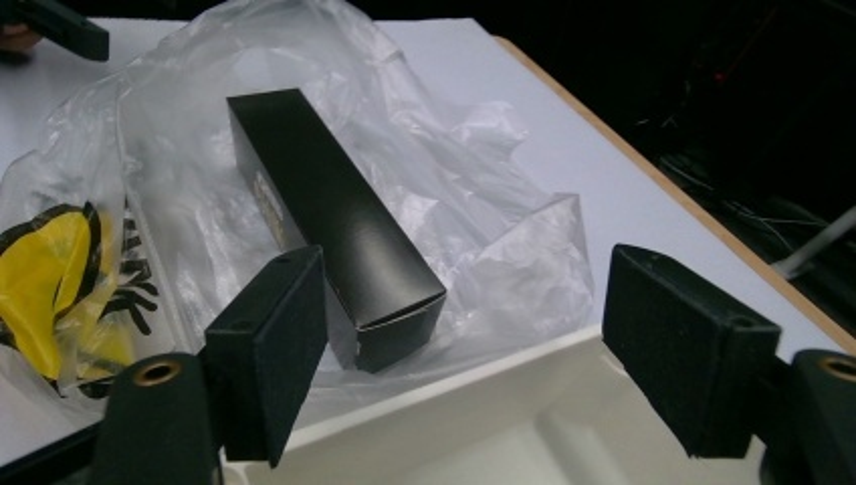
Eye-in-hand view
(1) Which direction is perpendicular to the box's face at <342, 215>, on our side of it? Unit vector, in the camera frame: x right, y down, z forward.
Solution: x=0.19, y=-0.64, z=-0.75
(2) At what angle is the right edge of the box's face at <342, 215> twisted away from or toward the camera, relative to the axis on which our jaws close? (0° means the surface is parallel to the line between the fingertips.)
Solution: 10° away from the camera
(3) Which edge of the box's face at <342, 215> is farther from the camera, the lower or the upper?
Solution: The upper edge
